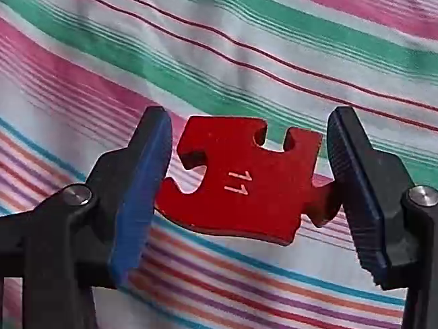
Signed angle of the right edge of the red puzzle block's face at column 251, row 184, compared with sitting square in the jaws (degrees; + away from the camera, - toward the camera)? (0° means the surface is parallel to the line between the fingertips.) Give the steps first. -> Normal (right, down, forward): x=-0.14, y=-0.31, z=-0.94
Line between the fingertips: x=1.00, y=0.01, z=-0.06
Result: -5
